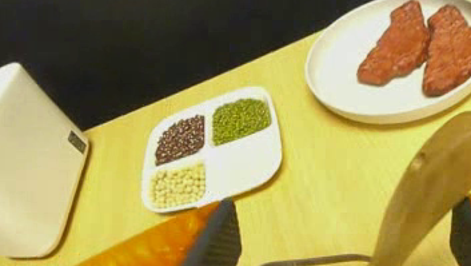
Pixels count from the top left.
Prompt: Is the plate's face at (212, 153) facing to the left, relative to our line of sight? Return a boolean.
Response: true

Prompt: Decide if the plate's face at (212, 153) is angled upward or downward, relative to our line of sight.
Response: upward

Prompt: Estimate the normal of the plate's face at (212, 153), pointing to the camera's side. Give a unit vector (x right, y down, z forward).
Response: x=-0.45, y=-0.63, z=-0.63

